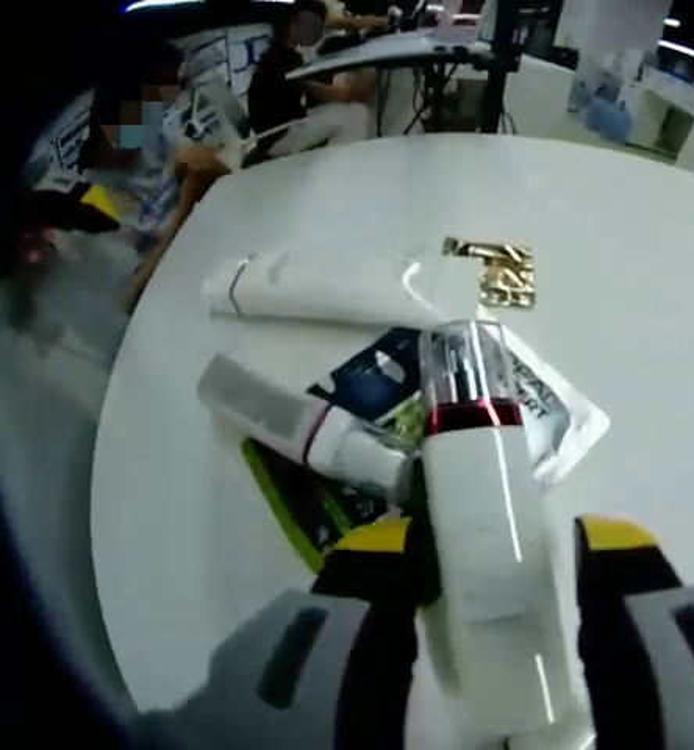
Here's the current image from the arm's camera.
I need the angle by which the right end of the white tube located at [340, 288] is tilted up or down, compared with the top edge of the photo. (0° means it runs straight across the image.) 2° down
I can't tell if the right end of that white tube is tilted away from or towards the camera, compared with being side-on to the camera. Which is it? towards
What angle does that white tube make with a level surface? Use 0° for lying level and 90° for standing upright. 4°
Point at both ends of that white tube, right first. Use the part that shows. [478, 298] and [205, 289]
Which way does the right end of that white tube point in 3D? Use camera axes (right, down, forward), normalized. [0.96, 0.08, -0.27]
